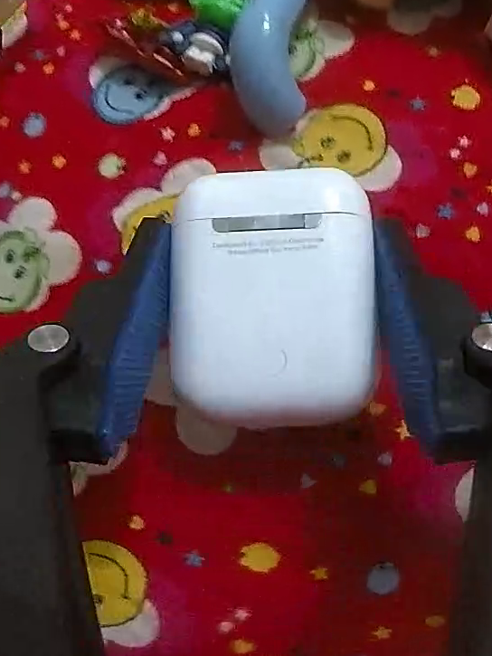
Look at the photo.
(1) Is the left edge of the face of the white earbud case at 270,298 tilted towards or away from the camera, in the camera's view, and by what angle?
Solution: 4 degrees away from the camera
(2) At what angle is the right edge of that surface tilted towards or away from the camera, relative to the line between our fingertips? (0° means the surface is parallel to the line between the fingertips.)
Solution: 3 degrees towards the camera
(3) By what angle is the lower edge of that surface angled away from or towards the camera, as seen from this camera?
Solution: 8 degrees towards the camera
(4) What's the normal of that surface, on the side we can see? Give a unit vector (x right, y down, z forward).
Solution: x=-0.10, y=-0.08, z=-0.99
